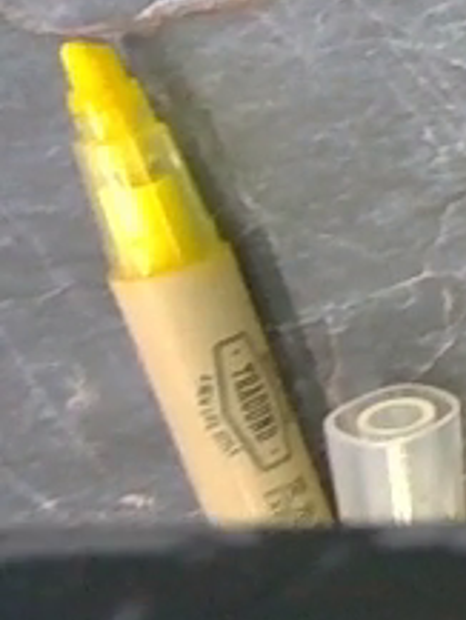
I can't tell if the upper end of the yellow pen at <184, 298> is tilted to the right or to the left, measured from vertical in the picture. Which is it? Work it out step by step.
Ends: upper <87, 40>; lower <275, 543>
Result: to the left
